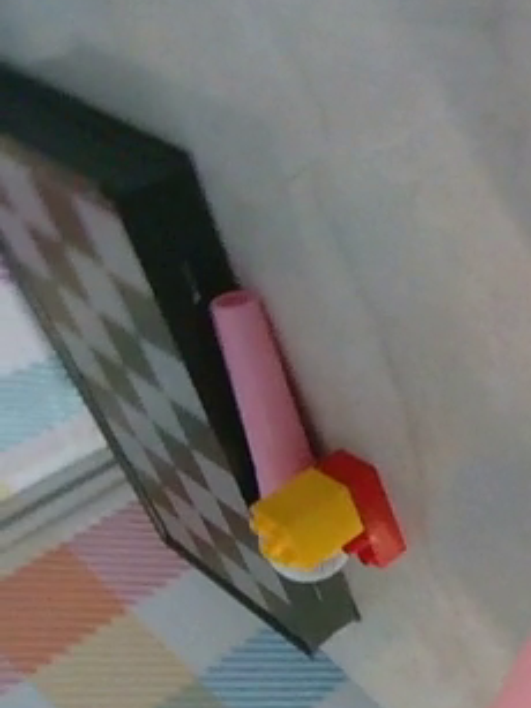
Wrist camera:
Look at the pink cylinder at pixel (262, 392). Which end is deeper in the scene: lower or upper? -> lower
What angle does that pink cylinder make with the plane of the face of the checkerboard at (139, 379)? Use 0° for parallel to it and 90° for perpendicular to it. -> 6 degrees
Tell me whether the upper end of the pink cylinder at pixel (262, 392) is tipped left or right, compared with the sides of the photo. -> left
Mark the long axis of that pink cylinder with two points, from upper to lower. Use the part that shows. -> (231, 292) and (292, 488)
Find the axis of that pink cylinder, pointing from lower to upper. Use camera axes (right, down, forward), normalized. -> x=-0.22, y=-0.88, z=-0.42
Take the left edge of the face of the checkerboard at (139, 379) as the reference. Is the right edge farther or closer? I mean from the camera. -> closer
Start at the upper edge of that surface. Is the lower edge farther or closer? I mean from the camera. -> farther
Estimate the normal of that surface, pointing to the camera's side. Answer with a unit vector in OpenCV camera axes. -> x=-0.79, y=0.49, z=-0.36
